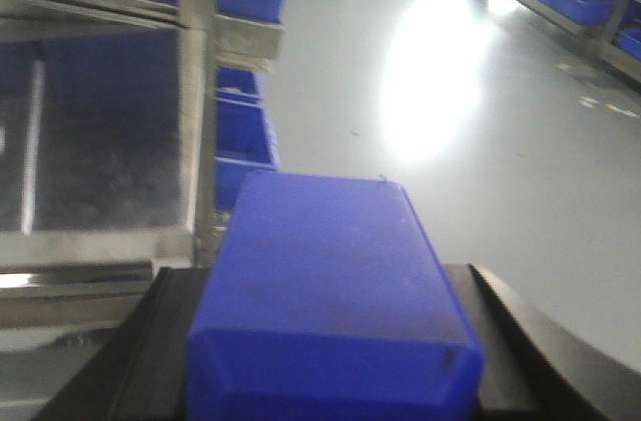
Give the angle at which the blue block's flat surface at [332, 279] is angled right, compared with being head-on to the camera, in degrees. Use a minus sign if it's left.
7
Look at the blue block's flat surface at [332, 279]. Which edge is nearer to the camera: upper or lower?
lower
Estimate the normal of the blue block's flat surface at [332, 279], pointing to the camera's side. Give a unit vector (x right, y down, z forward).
[0.06, -0.89, -0.45]
